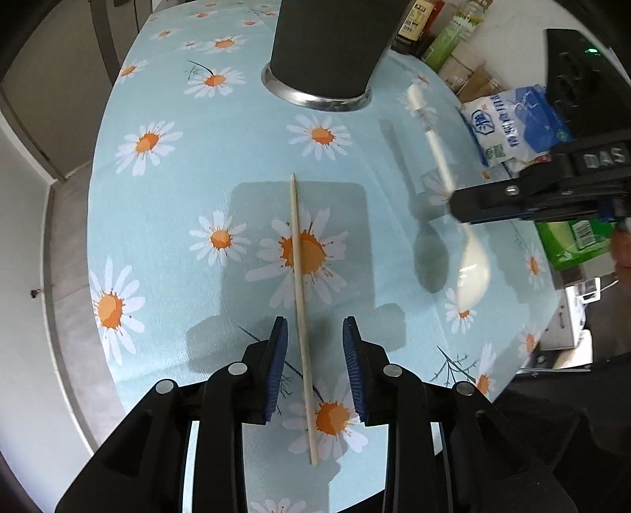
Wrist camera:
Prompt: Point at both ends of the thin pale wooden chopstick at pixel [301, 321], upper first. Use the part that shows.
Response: [292, 174] and [316, 465]

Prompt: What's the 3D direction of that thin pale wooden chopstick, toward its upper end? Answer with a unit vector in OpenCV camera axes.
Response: x=-0.08, y=-0.96, z=0.25

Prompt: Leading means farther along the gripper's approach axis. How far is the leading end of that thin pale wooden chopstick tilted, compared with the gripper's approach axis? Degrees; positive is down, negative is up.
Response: -62

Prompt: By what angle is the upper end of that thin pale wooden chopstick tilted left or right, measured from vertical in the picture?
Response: left by 5 deg

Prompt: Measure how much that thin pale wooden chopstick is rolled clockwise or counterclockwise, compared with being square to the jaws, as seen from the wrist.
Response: counterclockwise by 6 deg

